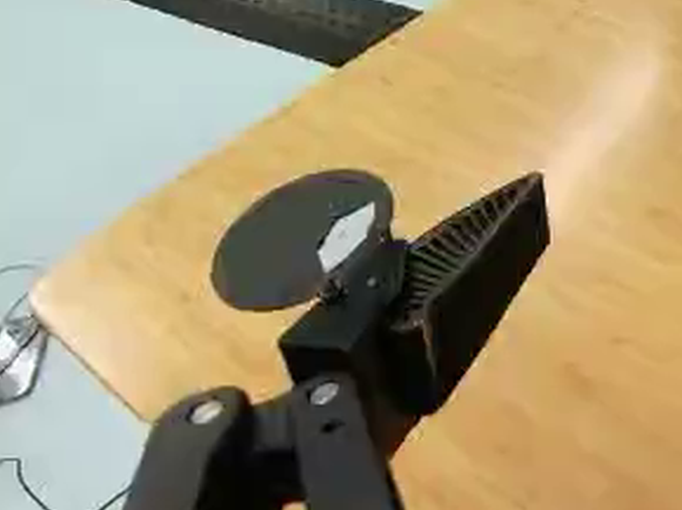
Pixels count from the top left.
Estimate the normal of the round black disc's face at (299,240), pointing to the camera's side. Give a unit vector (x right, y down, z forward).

[-0.43, -0.53, -0.73]

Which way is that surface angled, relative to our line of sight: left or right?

Left

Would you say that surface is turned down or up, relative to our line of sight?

Up

